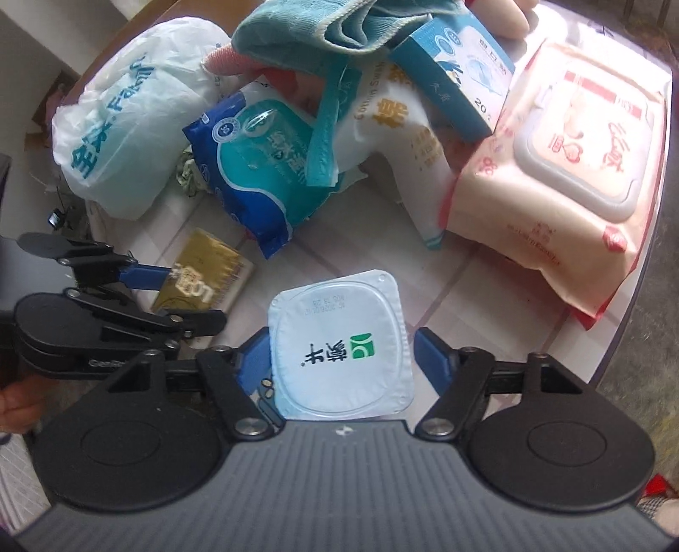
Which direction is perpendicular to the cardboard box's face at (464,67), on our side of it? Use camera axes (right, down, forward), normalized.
x=0.44, y=-0.08, z=-0.89
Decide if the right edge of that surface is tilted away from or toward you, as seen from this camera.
away from me
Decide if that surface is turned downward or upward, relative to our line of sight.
upward
